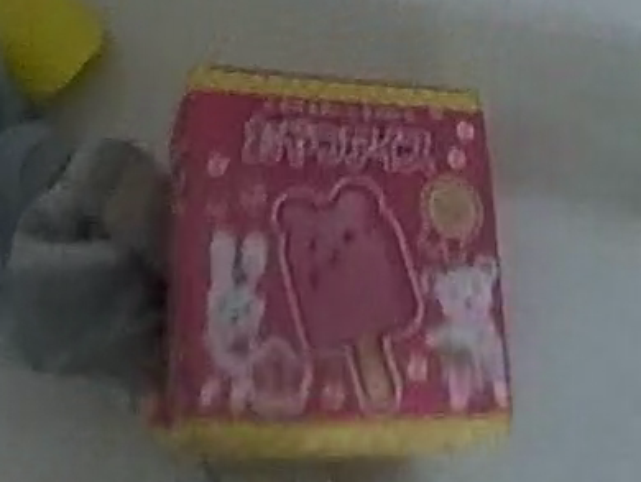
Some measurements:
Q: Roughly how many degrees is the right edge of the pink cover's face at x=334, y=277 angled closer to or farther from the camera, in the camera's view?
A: 16° farther
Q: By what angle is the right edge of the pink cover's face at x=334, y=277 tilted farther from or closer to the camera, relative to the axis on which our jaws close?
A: 16° farther
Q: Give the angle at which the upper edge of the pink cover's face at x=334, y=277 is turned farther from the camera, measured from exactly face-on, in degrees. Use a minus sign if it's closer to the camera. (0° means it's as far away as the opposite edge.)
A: 15
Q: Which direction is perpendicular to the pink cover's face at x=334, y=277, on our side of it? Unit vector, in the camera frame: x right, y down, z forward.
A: x=0.25, y=-0.28, z=-0.93
